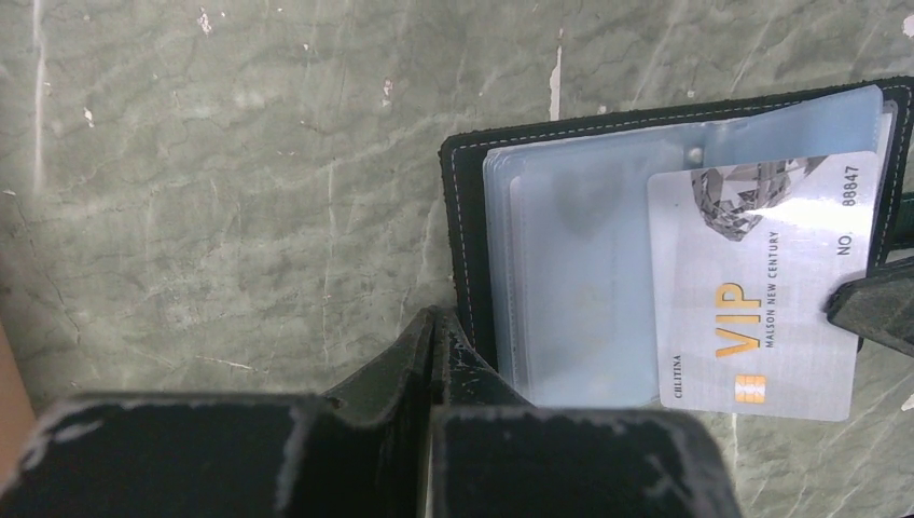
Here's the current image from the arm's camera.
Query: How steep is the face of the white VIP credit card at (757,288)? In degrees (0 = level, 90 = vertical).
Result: 29 deg
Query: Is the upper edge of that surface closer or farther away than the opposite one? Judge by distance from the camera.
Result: closer
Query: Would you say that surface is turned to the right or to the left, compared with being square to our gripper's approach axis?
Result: to the left
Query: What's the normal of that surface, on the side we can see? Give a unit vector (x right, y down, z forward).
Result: (-0.33, 0.35, -0.88)
